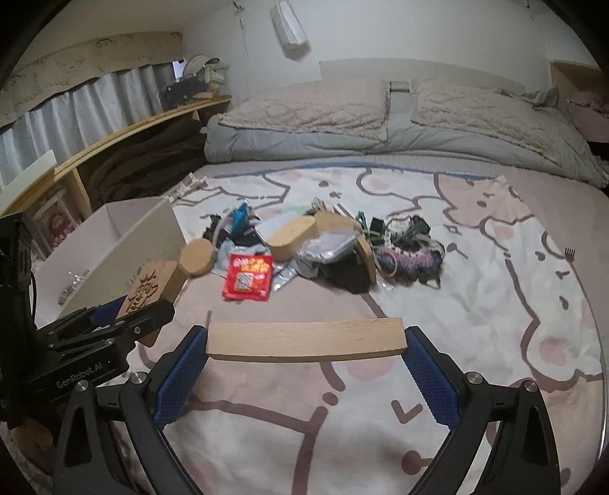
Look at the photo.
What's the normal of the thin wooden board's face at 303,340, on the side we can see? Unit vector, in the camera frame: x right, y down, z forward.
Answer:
x=-0.02, y=-0.65, z=-0.76
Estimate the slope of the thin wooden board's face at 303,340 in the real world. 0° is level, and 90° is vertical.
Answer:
15 degrees.
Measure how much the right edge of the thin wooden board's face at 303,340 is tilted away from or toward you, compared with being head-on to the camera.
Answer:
1 degree toward.
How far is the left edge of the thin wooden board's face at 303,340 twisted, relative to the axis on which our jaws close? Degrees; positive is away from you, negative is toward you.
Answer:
1
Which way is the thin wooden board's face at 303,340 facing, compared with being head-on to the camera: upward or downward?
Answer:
Up.
